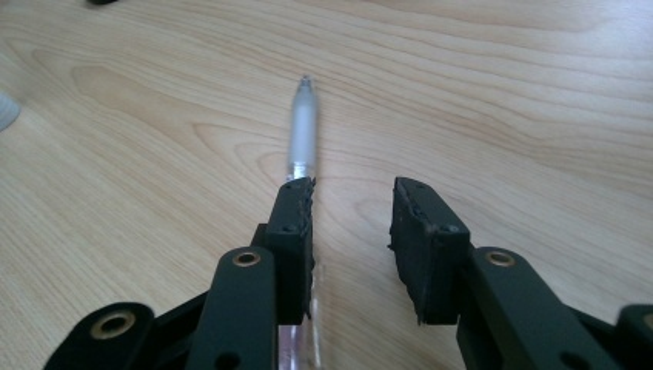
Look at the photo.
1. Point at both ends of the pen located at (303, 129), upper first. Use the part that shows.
(306, 76) and (301, 180)
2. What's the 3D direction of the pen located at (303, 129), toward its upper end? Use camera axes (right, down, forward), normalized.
x=0.01, y=-0.89, z=0.46
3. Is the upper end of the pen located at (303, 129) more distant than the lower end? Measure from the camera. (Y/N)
Y
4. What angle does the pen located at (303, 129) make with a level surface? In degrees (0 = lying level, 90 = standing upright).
2 degrees
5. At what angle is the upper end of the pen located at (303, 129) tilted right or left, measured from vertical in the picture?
right by 3 degrees
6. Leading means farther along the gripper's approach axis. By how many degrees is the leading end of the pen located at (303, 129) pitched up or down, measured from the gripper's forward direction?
up by 45 degrees
